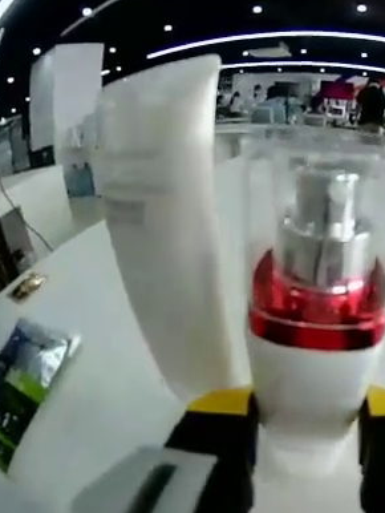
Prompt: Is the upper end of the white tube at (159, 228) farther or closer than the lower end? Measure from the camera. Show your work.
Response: Ends: upper (151, 58); lower (202, 395)
Axis, lower to upper (right, down, forward): [-0.14, -0.90, -0.42]
Result: Closer

